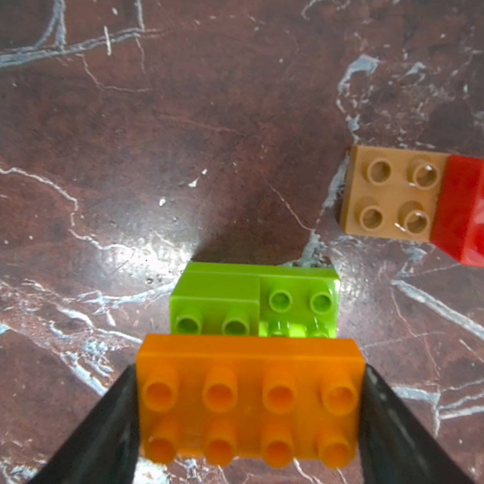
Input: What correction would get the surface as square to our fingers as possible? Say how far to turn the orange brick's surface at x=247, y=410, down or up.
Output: Turn it 20° down
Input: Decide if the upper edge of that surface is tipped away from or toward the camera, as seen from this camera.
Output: Toward the camera
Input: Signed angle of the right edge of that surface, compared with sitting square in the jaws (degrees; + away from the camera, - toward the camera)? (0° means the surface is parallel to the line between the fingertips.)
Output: 2
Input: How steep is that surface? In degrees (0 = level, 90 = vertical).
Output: 8°
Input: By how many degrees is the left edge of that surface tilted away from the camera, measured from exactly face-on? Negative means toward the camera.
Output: -2
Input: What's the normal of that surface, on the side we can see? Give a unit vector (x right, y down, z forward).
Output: x=0.01, y=0.23, z=-0.97
